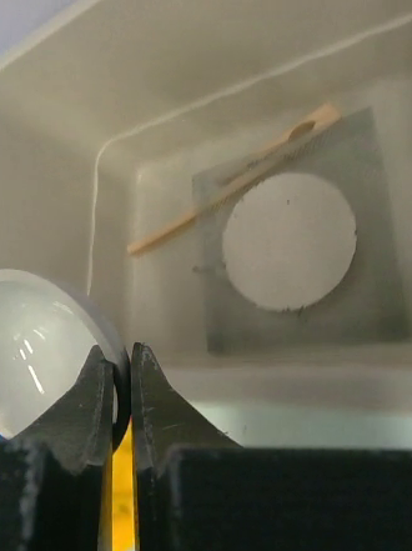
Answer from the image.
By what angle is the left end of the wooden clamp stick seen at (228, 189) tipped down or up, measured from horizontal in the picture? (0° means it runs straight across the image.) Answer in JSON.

{"direction": "down", "degrees": 36}

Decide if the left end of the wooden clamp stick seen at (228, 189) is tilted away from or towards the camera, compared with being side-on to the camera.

Away.

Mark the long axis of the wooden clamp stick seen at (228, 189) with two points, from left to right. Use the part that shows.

(132, 259) and (336, 109)

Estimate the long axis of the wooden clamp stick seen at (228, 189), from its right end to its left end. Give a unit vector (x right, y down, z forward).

x=-0.78, y=0.51, z=0.37

